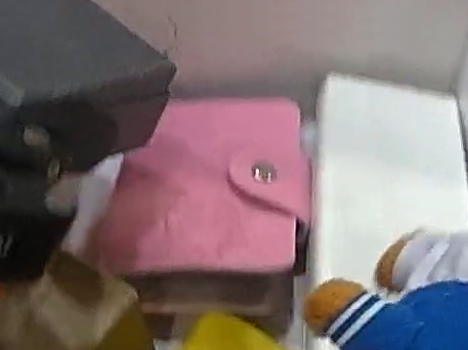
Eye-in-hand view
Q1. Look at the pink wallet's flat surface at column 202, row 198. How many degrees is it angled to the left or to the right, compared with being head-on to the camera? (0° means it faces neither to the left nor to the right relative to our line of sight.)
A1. to the left by 4 degrees

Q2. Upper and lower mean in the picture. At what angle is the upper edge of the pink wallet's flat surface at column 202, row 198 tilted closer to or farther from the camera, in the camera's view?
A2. farther from the camera by 45 degrees

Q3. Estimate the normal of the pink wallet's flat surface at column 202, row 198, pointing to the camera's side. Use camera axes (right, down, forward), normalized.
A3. (-0.02, -0.72, -0.69)

